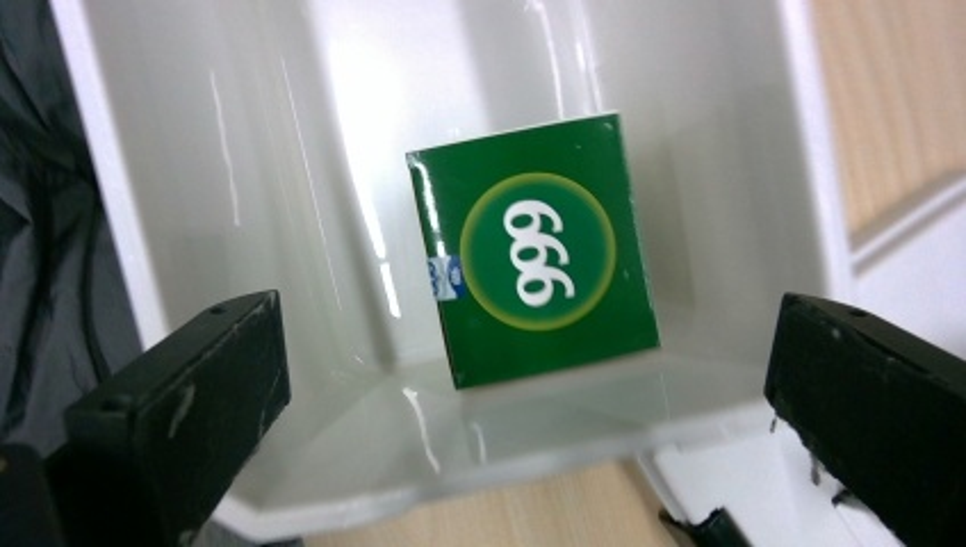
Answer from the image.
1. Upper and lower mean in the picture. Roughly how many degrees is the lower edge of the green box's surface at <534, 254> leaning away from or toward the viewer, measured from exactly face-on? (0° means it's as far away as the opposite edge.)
Away by 1 deg
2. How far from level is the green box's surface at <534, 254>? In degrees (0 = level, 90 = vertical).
2 deg
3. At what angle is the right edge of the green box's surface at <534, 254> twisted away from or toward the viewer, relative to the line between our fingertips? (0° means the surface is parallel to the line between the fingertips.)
0 deg
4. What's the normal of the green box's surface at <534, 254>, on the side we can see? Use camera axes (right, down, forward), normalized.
[0.00, 0.06, -1.00]
